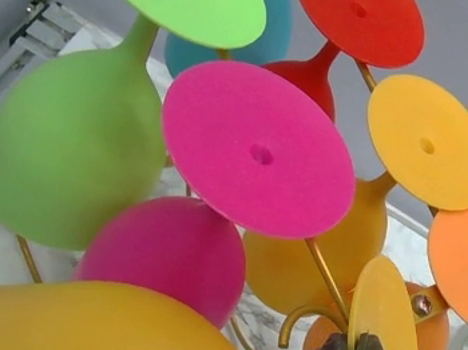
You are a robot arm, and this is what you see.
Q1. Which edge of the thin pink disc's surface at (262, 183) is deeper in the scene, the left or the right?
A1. right

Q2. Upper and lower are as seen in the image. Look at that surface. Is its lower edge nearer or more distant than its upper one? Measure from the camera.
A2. nearer

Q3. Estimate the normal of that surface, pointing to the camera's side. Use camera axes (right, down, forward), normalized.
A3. (0.36, -0.52, -0.78)

